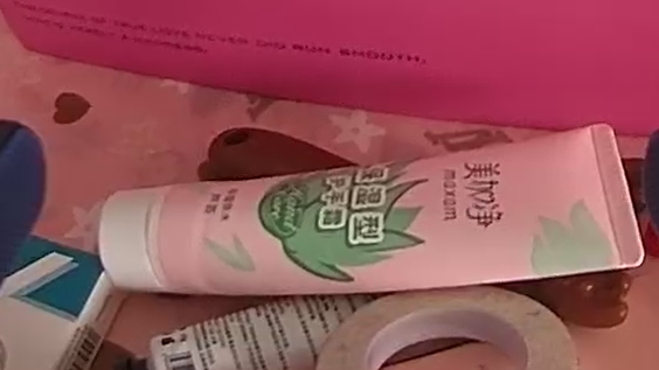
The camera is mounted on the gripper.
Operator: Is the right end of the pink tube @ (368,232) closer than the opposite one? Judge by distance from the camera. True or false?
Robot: true
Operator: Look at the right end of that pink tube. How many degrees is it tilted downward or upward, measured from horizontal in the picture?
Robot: 6 deg upward
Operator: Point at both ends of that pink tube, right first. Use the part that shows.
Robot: (634,189) and (99,246)
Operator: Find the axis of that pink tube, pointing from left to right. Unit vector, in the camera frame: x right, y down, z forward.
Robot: [0.97, -0.11, -0.20]
